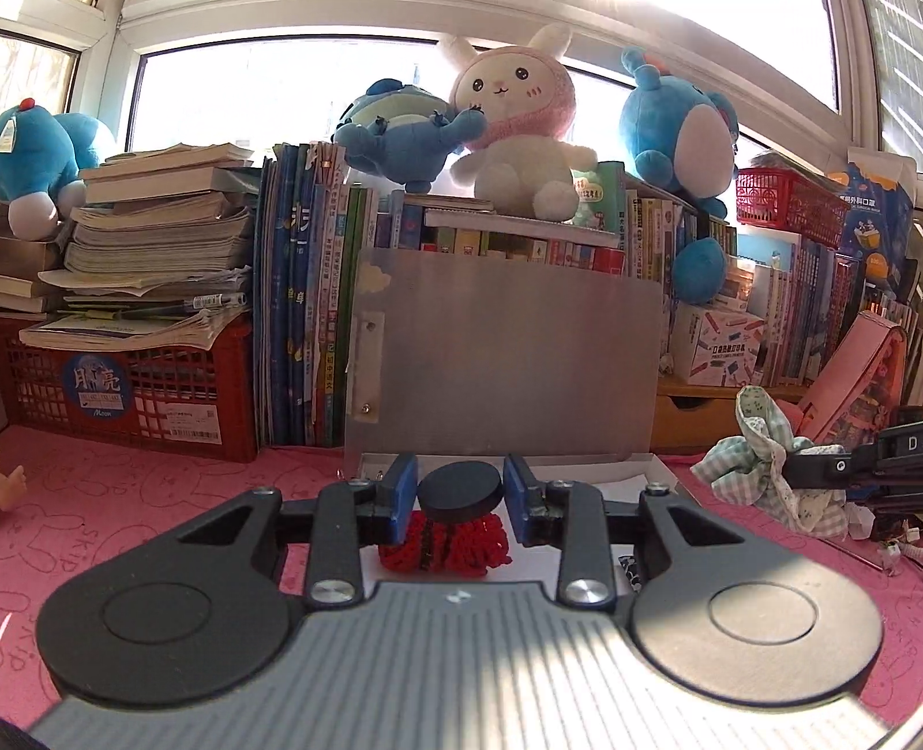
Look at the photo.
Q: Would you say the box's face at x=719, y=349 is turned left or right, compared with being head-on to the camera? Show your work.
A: Normal (right, down, forward): (0.10, 0.34, -0.93)
Result: right
